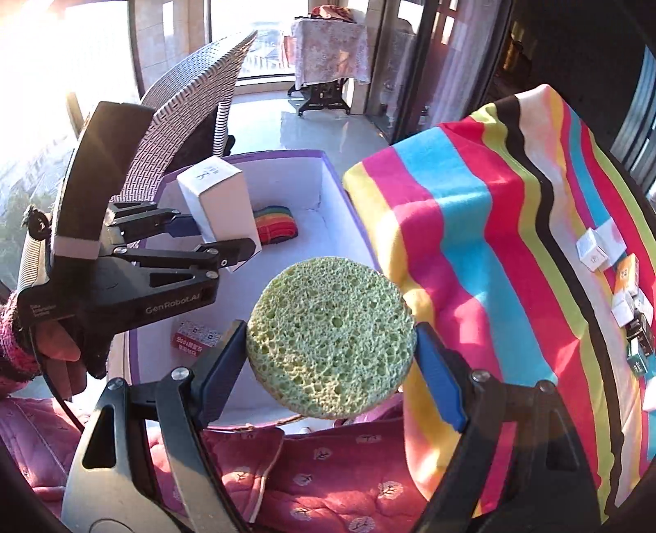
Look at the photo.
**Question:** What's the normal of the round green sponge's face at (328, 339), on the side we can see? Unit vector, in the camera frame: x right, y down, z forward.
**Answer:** [0.00, -0.52, -0.86]

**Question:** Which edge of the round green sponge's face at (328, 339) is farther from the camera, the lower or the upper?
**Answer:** The upper edge.

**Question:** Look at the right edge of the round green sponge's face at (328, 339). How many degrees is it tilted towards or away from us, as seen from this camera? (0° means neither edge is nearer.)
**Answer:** 0 deg.

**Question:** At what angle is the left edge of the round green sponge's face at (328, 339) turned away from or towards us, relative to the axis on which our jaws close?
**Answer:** 0 deg.

